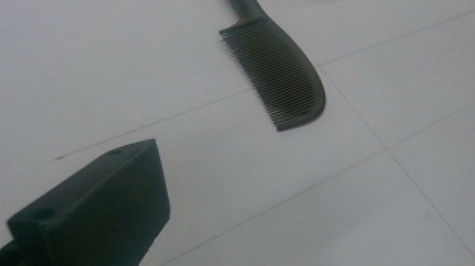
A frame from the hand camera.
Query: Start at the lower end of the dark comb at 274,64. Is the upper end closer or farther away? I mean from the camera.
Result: Farther away.
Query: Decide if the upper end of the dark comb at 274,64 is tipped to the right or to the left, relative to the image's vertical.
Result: Left.
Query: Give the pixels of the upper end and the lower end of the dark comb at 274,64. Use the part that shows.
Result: 230,0 and 312,121
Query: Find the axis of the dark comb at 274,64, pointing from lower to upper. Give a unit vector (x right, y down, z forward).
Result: x=-0.42, y=-0.76, z=0.50
